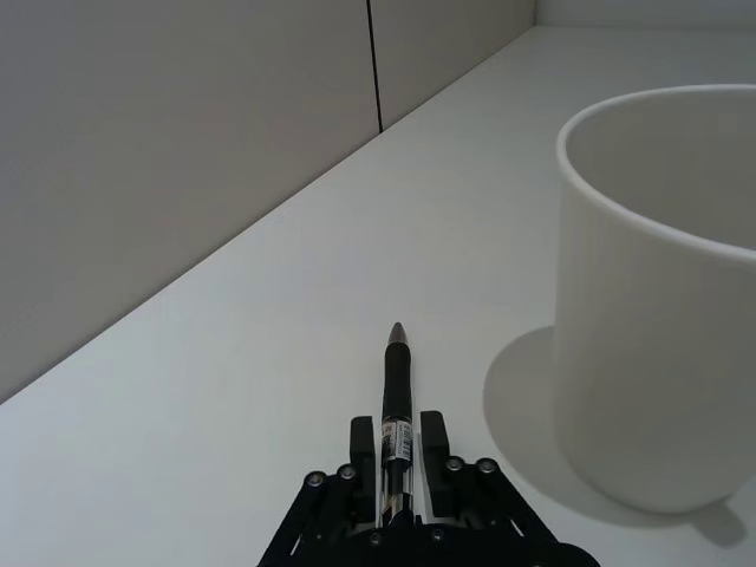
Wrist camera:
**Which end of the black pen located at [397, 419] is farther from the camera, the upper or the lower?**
the upper end

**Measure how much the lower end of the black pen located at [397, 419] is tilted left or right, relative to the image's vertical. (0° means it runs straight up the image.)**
0 degrees

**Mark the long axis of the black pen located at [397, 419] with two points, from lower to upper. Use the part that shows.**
[396, 526] and [397, 323]

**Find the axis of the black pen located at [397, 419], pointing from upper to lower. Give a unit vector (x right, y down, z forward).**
[-0.04, 0.55, -0.84]

